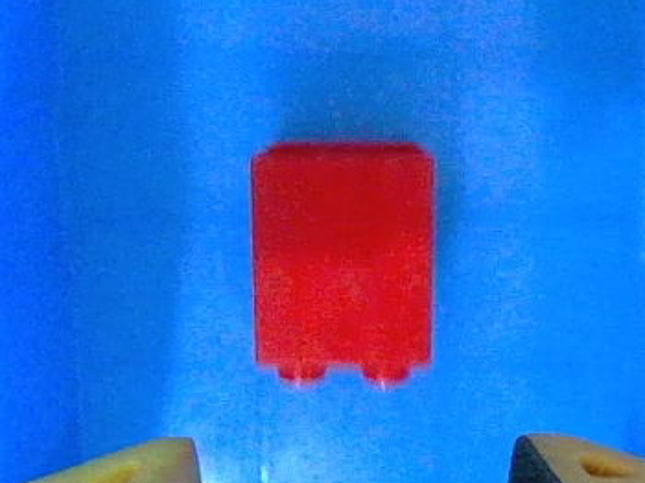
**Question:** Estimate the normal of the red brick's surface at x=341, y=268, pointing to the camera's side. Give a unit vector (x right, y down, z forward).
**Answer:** [-0.06, 0.18, -0.98]

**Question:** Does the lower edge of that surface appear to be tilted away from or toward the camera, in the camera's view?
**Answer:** Away.

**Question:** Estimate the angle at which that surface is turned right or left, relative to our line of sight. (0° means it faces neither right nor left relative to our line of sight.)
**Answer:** 2° left.

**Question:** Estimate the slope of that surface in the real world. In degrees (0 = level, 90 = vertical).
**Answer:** 4°.

